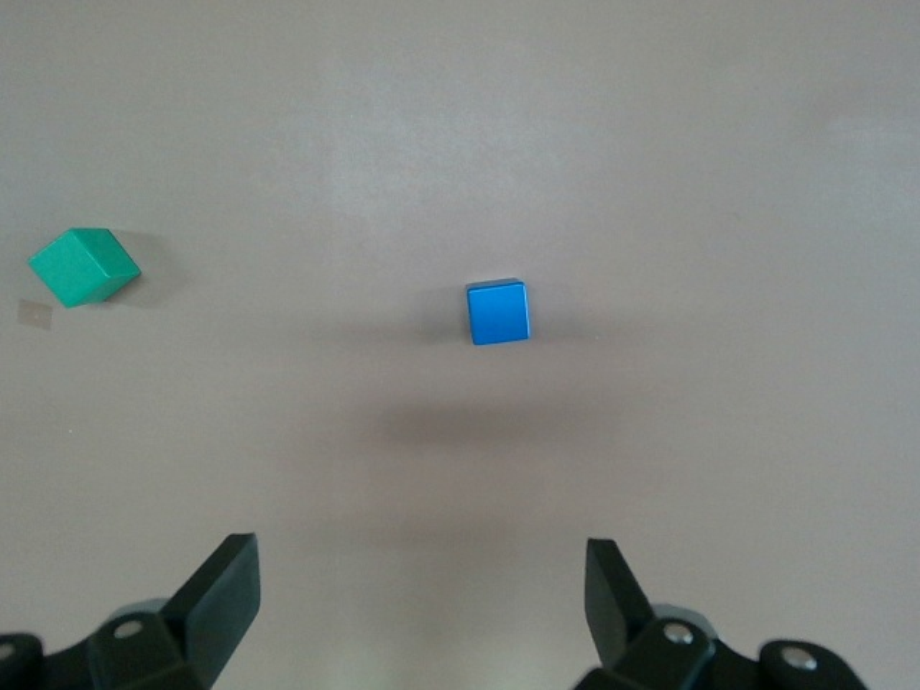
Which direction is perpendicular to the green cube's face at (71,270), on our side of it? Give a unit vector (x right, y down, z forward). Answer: [0.04, 0.22, -0.98]
